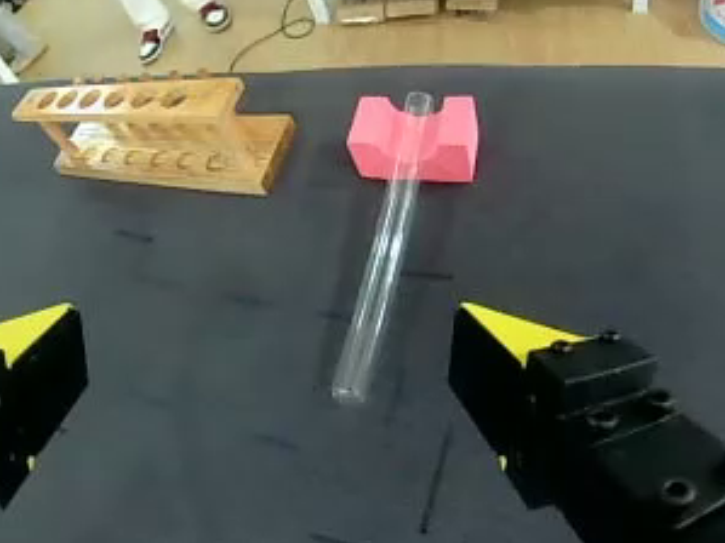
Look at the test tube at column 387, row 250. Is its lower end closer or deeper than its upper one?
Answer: Closer
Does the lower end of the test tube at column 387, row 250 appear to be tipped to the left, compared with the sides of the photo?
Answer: Yes
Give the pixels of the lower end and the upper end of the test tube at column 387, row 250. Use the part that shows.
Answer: column 346, row 405 and column 420, row 92
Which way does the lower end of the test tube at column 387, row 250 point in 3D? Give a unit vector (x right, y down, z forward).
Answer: (-0.23, 0.94, -0.26)
